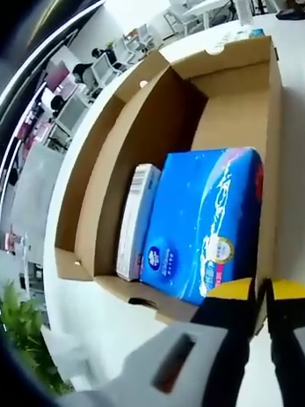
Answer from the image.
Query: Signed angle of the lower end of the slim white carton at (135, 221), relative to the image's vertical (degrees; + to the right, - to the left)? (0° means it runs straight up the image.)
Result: -12
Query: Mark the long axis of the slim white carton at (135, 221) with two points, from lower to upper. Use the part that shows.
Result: (126, 280) and (151, 164)
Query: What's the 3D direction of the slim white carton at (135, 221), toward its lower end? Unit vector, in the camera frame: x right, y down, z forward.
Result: [-0.25, 0.95, -0.16]
